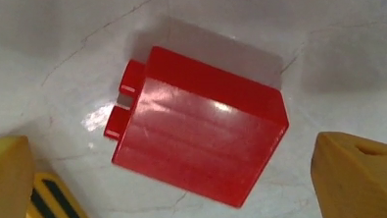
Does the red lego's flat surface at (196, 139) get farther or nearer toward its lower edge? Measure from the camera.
farther
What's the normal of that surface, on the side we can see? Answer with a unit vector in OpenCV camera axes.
[-0.05, 0.57, -0.82]
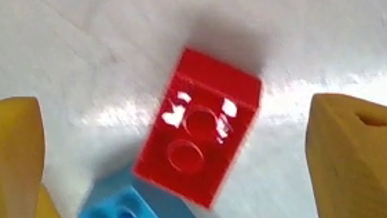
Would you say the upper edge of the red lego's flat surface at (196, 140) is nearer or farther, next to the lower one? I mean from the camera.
nearer
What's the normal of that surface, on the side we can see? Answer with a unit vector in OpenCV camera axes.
[-0.20, 0.51, -0.84]
